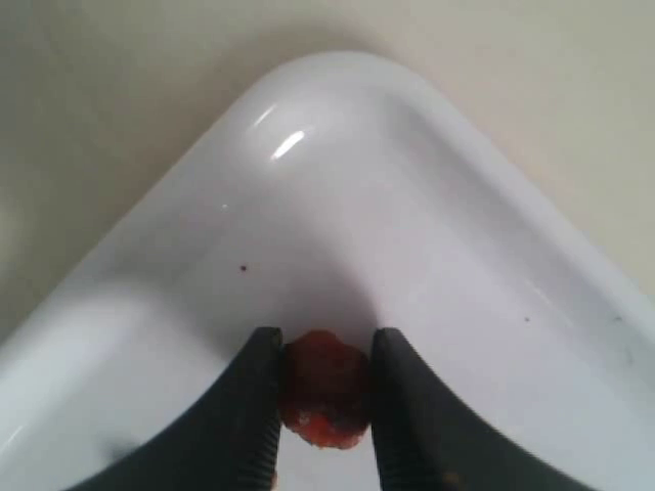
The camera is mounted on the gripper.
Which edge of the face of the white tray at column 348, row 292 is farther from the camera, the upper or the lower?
Lower
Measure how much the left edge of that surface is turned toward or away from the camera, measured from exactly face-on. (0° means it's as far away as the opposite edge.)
Away by 2°
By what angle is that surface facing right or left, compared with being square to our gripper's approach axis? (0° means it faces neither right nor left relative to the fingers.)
Left by 6°
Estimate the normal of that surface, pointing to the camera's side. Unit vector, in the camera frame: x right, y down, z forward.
[-0.08, 0.13, -0.99]
